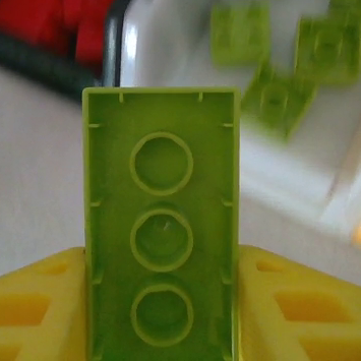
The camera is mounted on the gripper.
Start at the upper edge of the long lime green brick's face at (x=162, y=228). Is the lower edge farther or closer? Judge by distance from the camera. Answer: farther
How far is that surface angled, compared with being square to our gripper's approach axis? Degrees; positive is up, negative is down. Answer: 27
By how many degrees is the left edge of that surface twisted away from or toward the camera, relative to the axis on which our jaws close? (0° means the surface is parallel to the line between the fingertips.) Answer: away from the camera by 1 degree
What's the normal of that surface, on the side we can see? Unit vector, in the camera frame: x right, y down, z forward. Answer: x=0.03, y=0.15, z=-0.99
